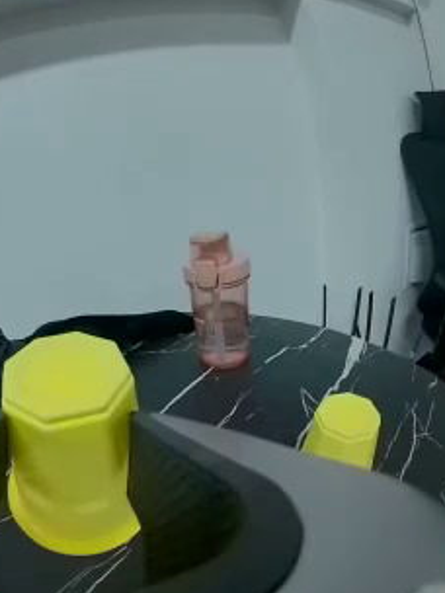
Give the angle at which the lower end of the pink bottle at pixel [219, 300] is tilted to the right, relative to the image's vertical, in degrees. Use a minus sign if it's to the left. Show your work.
Ends: lower [227, 368]; upper [208, 233]
Result: 8
